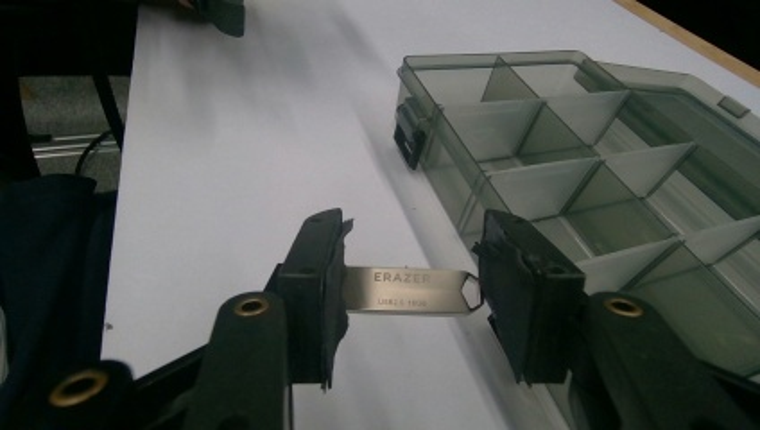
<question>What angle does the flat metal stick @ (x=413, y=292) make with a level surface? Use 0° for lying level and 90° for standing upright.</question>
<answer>8°</answer>
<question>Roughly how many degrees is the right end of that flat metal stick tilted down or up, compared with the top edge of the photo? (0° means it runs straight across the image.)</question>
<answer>2° down</answer>
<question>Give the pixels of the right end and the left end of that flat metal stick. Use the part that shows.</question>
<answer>(x=483, y=295) and (x=345, y=289)</answer>
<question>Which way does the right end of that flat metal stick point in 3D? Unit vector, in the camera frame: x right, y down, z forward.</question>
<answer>x=1.00, y=0.03, z=-0.04</answer>
